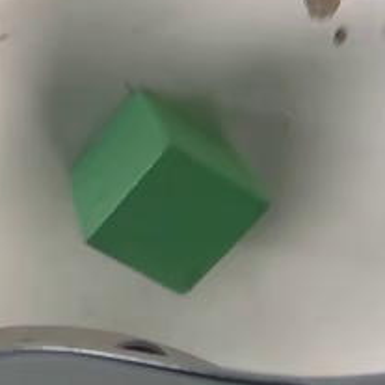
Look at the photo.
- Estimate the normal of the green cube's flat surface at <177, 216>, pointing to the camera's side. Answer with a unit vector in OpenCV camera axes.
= x=0.29, y=0.50, z=-0.82
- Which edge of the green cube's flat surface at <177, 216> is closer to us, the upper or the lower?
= Upper.
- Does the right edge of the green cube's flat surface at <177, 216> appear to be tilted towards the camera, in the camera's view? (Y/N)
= N
